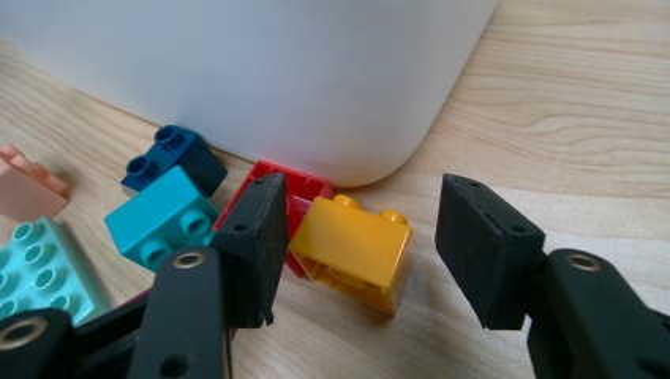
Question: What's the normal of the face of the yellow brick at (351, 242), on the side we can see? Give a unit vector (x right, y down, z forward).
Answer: (-0.17, -0.53, -0.83)

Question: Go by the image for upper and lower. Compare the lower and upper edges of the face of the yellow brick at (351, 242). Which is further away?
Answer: The upper edge.

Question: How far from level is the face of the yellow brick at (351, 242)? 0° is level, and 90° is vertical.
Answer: 1 deg.

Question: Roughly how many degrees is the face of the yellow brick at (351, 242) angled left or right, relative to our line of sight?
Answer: Left by 8 deg.

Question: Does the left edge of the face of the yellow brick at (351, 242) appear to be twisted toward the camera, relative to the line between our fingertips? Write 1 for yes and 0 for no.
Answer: 0

